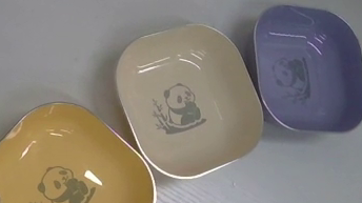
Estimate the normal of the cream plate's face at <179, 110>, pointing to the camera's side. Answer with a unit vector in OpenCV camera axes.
(0.41, -0.32, -0.85)
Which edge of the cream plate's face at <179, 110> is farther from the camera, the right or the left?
the right edge
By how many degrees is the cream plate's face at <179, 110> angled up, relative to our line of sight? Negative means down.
19
